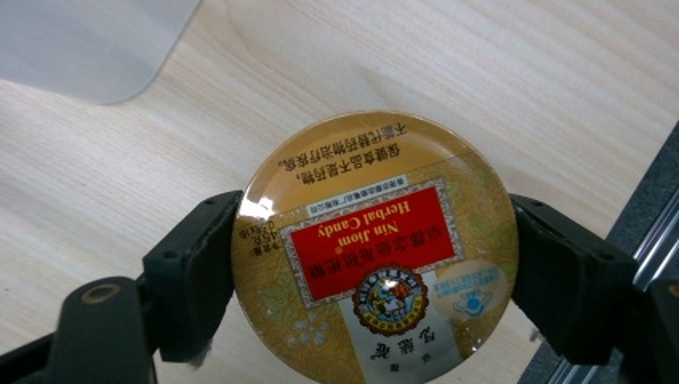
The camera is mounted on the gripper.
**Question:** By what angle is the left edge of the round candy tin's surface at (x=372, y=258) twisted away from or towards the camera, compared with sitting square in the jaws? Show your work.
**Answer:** Normal (right, down, forward): x=0.02, y=0.08, z=-1.00
Line between the fingertips: x=1.00, y=0.01, z=0.01
Result: Towards by 1°.

